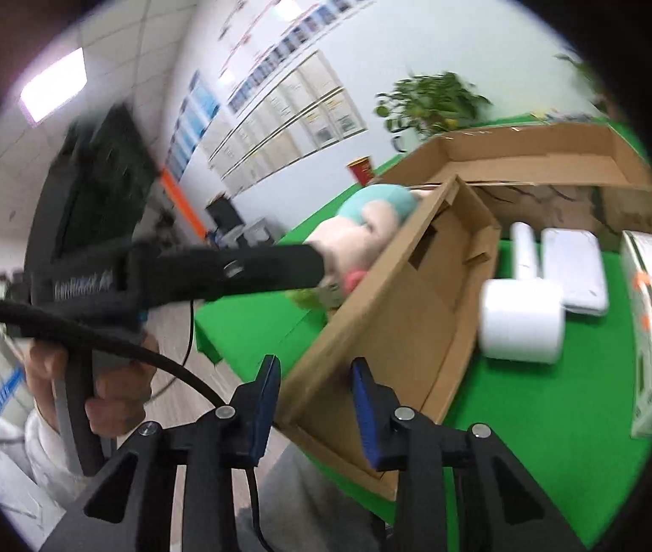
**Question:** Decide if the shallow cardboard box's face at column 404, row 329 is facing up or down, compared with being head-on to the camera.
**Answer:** up

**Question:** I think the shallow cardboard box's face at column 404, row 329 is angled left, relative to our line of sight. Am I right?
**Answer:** nope

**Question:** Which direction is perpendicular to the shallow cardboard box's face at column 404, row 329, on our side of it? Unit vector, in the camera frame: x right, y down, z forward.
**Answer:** (0.46, -0.30, -0.83)

